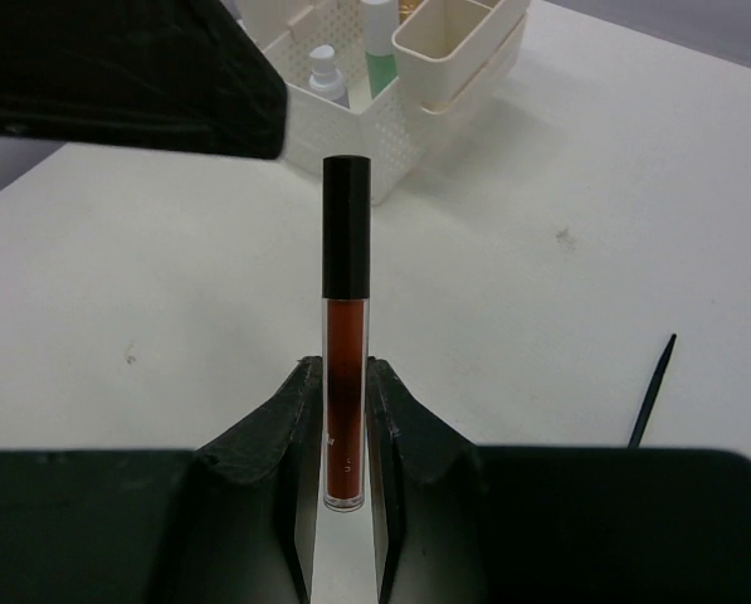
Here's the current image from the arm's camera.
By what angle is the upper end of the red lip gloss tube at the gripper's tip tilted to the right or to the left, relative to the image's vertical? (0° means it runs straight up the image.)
0°.
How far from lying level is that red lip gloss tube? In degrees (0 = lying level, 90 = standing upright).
38°.
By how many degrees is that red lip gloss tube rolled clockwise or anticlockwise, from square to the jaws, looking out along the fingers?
0°.
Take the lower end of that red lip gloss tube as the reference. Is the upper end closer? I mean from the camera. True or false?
True.
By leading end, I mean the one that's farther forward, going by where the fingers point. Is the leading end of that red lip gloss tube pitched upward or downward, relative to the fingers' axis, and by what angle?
Upward by 50°.
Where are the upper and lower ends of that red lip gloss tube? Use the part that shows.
[344, 156] and [346, 511]
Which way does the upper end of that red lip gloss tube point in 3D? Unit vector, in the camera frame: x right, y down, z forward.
[0.00, -0.99, -0.16]
